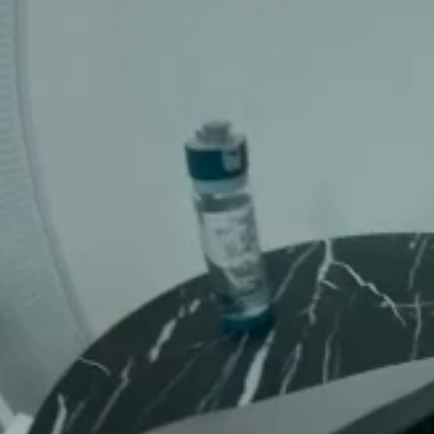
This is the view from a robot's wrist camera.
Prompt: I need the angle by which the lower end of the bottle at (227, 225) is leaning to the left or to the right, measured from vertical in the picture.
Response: Right by 11°

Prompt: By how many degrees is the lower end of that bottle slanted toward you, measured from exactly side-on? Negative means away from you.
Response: -26

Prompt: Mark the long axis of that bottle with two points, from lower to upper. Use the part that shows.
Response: (252, 329) and (213, 120)

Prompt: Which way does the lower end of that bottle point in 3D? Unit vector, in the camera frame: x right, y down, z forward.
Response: (0.17, 0.90, 0.39)

